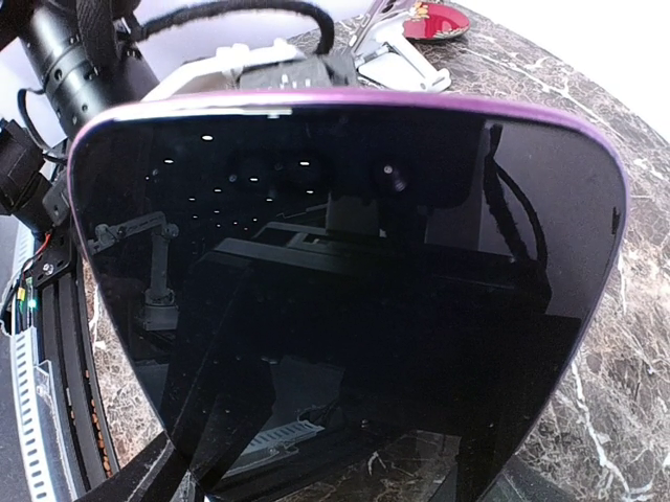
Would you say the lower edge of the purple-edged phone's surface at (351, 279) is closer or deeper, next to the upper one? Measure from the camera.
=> Deeper
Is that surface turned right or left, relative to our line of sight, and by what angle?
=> Left by 2°
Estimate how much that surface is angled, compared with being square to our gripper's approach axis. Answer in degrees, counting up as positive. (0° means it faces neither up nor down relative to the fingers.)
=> -1
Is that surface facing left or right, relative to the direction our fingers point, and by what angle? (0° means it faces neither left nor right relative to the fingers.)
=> Left by 5°
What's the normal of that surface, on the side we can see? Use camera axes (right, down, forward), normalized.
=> (-0.07, 0.45, -0.89)
